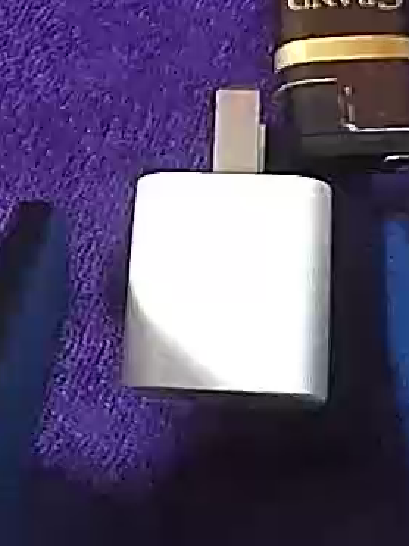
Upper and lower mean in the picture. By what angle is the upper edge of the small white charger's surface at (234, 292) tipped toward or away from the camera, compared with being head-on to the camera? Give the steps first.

Normal (right, down, forward): (-0.15, -0.12, -0.98)
Result: 6 degrees away from the camera.

